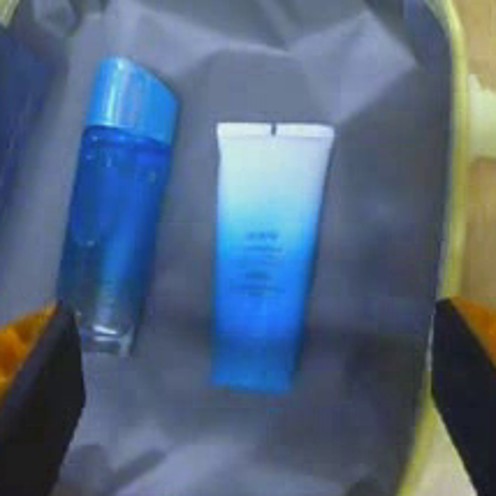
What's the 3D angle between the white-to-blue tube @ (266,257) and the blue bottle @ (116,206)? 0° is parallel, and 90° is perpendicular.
4°
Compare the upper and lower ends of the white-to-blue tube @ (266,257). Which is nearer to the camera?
the lower end
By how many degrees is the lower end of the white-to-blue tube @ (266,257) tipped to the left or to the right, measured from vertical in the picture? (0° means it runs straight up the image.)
7° to the left
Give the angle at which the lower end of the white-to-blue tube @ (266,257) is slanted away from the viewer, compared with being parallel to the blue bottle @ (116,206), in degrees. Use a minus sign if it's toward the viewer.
-4
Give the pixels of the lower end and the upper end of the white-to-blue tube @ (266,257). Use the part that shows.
(248,391) and (282,121)
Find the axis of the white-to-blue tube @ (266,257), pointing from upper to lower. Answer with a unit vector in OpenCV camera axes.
x=-0.11, y=0.97, z=-0.22
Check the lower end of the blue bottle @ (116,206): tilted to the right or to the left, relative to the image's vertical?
to the left
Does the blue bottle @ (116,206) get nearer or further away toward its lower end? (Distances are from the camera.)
nearer
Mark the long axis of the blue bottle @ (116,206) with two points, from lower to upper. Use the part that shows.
(95,350) and (140,62)
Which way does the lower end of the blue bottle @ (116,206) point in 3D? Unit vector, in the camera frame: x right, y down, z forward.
x=-0.08, y=0.99, z=-0.15
